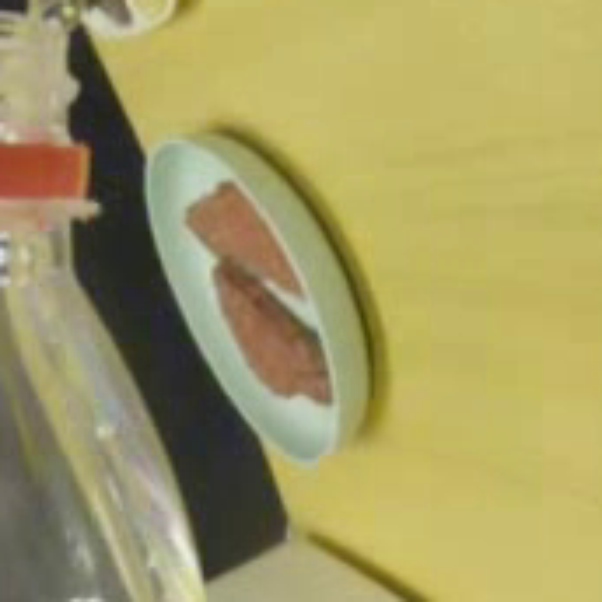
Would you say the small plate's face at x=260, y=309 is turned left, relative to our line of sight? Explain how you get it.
Normal (right, down, forward): [-0.82, 0.34, -0.46]
Result: Yes.
